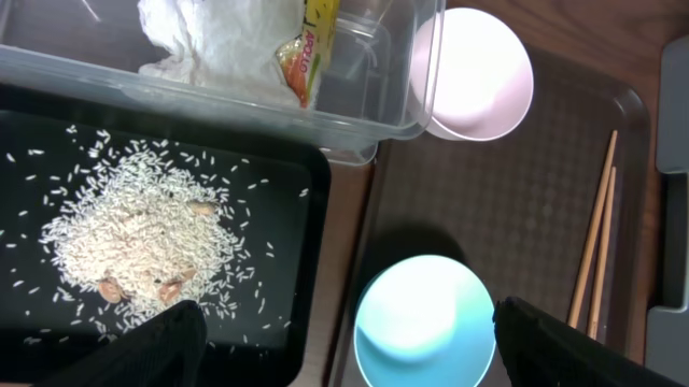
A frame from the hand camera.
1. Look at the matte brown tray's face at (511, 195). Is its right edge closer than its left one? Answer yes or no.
No.
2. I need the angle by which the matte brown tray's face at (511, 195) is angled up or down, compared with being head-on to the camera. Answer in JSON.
{"direction": "up", "degrees": 7}
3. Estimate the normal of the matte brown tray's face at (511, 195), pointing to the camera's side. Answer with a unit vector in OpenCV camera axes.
[0.22, -0.09, -0.97]
